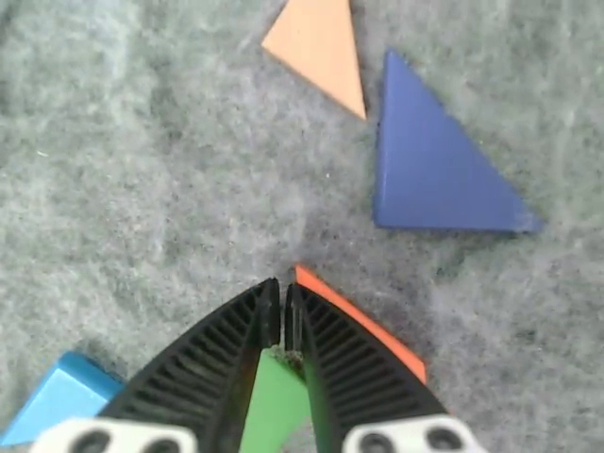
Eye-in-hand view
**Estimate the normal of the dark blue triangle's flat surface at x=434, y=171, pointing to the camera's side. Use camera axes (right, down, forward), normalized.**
[0.01, 0.17, -0.99]

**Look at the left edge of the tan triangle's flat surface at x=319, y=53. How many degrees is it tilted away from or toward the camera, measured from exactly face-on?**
3 degrees away

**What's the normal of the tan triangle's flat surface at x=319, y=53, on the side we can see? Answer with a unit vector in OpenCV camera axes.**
[-0.08, 0.17, -0.98]

